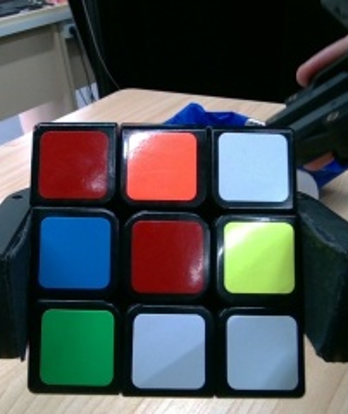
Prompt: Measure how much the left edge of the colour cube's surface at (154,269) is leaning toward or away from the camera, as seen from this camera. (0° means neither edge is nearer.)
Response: Toward the camera by 4°.

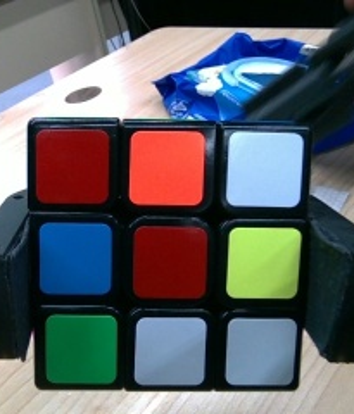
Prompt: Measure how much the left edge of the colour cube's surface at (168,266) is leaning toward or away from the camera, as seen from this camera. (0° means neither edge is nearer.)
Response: Toward the camera by 6°.

